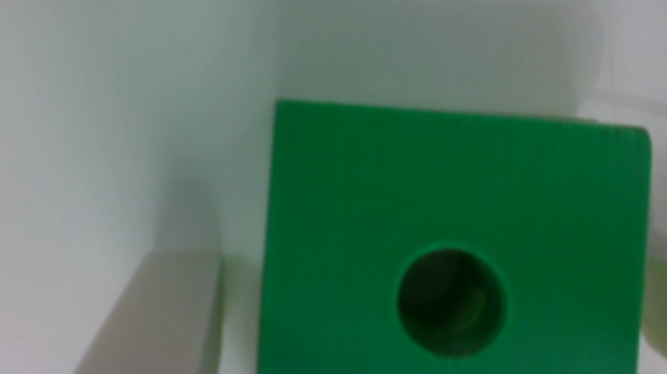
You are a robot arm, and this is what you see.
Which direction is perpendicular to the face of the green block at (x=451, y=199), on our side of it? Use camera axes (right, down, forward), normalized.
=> x=0.09, y=0.12, z=-0.99
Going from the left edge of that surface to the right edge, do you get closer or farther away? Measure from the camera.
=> Farther away
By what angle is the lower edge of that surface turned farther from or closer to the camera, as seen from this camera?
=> Farther by 8 degrees
